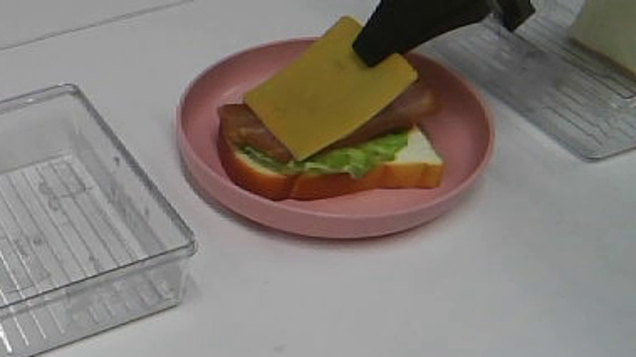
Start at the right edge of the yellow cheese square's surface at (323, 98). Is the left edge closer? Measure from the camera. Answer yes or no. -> no
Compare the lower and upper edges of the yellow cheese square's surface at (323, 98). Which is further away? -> upper
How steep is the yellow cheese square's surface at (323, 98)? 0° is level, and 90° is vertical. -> 39 degrees
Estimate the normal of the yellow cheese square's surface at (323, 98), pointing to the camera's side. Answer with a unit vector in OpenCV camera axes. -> [-0.32, -0.39, -0.86]
